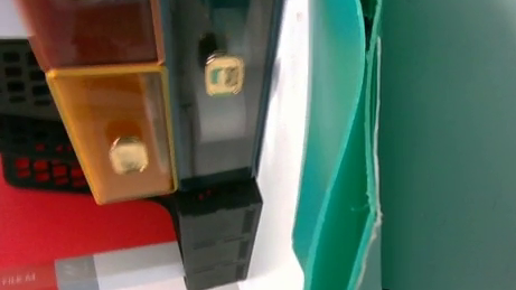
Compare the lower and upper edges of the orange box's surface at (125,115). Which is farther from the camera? The lower edge.
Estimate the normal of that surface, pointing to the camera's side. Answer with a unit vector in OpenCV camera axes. [0.27, 0.77, -0.58]
